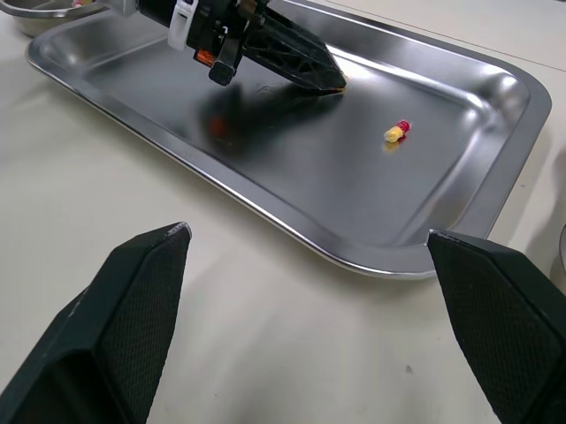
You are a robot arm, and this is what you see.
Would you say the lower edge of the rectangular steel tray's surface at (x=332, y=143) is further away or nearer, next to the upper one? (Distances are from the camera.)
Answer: Nearer
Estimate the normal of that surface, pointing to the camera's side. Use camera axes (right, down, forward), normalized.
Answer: [0.02, -0.65, -0.76]
